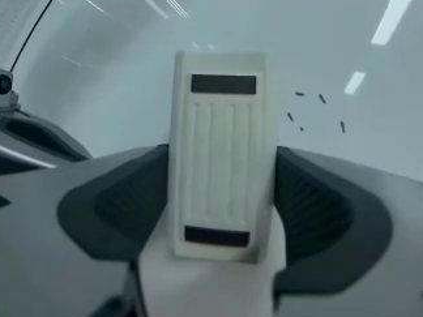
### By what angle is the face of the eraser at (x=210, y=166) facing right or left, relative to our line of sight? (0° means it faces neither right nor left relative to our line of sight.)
8° left

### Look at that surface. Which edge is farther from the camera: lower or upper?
Lower

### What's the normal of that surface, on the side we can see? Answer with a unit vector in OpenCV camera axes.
x=-0.14, y=0.21, z=-0.97

